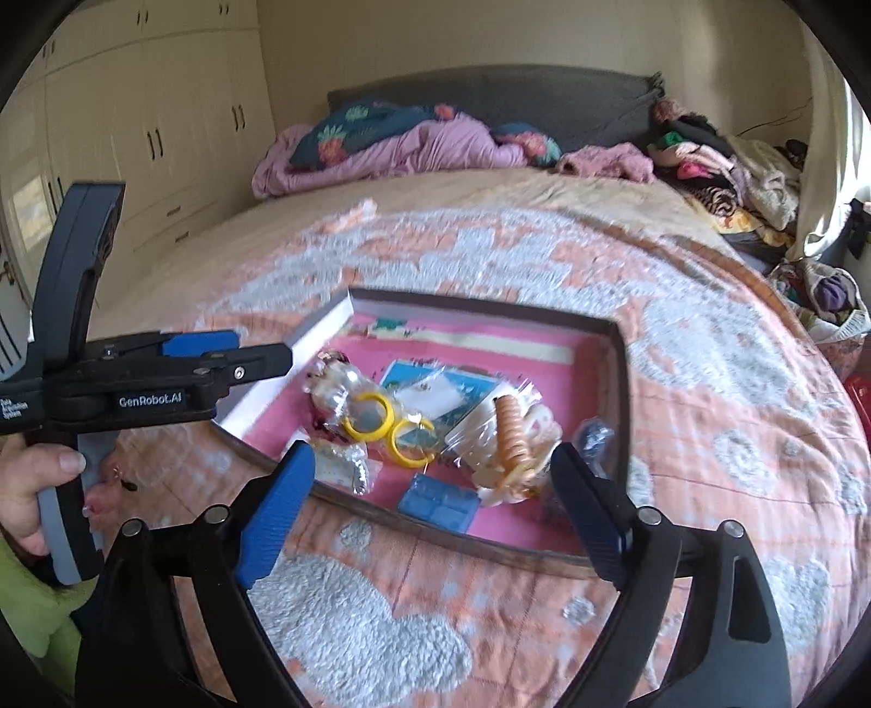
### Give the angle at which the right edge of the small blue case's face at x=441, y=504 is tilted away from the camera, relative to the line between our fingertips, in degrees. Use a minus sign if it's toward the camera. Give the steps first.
Normal (right, down, forward): [-0.04, -0.78, -0.63]
Line between the fingertips: [1.00, 0.00, 0.01]
Result: -3

